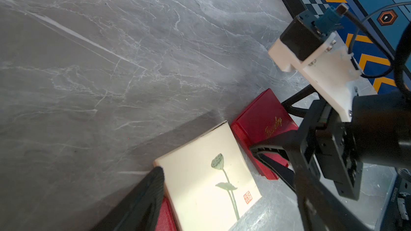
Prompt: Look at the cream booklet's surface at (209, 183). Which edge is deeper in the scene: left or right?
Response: the right edge

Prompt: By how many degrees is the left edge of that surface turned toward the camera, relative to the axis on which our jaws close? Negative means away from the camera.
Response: 27

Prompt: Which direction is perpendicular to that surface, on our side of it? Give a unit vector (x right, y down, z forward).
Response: (0.33, -0.26, -0.91)

